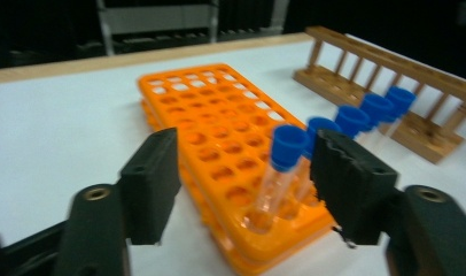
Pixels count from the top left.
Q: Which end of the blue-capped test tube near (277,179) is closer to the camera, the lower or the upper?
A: The upper end
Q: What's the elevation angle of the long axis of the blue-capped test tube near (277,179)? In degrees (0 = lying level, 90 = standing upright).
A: 86 degrees
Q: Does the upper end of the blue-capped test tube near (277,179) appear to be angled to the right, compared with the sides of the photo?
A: Yes
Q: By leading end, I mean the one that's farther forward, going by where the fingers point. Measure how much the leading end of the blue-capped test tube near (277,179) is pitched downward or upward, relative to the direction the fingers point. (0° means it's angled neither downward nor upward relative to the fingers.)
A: Downward by 63 degrees
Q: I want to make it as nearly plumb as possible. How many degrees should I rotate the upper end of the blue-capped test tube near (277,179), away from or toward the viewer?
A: Turn it away from the viewer by 4 degrees
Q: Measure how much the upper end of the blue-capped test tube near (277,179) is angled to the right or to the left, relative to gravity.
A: To the right by 1 degree
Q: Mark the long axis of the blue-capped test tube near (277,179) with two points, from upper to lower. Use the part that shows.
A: (296,126) and (257,233)
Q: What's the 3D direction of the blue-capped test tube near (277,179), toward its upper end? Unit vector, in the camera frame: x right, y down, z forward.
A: [0.10, -0.72, -0.69]
